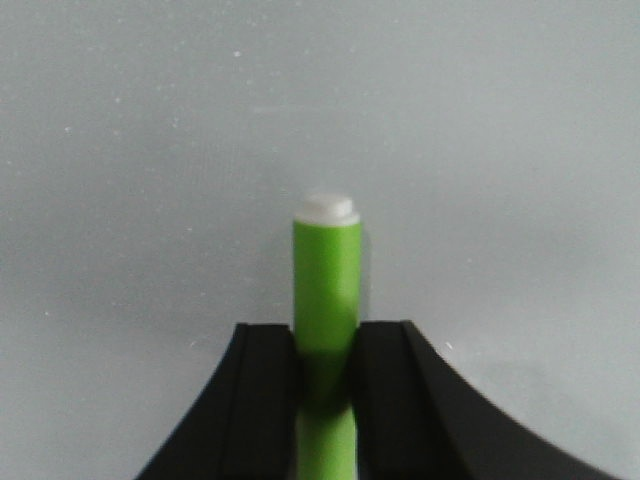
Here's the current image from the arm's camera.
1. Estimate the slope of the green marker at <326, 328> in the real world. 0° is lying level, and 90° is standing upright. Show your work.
Ends: upper <325, 194>; lower <327, 479>
Axis, lower to upper (right, down, forward): [-0.01, -0.96, -0.29]
Up: [-0.02, 0.20, -0.98]
Result: 5°
